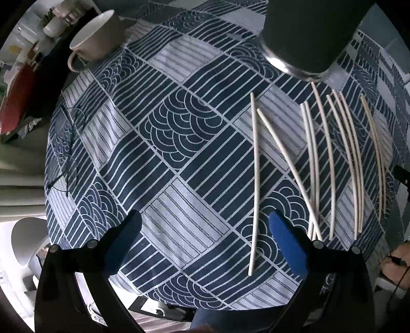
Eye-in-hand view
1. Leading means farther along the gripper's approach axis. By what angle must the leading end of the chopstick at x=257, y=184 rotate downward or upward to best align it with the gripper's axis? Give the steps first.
Ends: upper x=251, y=92; lower x=249, y=276
Axis, lower to upper (right, down, forward): [0.01, -1.00, 0.10]
Fingers: [-0.02, -0.26, 0.96]
Result: turn it 69° down
